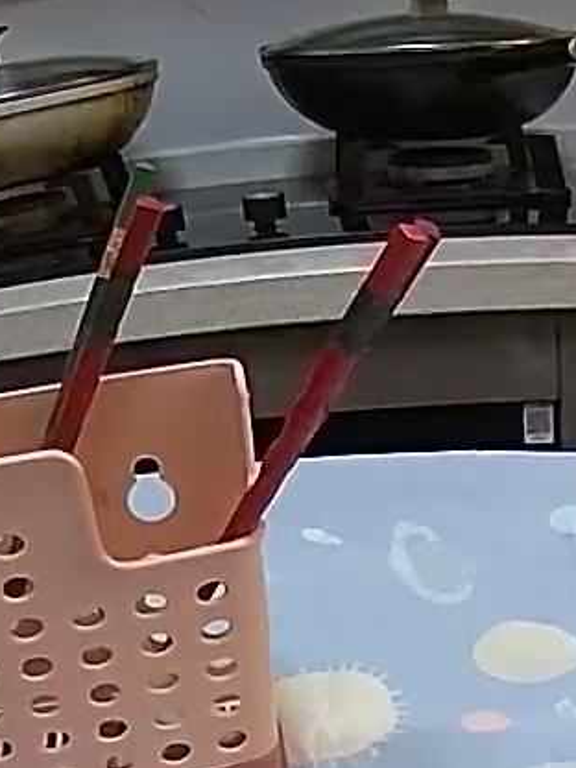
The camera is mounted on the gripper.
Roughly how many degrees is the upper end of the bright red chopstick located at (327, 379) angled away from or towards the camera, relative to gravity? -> Towards by 19°.
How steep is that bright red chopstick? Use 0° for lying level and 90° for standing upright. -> 56°.
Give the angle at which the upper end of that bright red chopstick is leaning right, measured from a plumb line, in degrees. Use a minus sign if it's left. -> 31
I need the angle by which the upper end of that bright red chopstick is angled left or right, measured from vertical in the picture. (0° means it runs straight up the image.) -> Right by 31°.
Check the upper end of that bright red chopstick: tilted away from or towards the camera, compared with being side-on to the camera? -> Towards.
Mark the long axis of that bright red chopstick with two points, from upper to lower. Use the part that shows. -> (425, 219) and (230, 541)
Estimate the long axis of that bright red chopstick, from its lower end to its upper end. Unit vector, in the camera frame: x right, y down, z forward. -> x=0.41, y=-0.74, z=-0.54
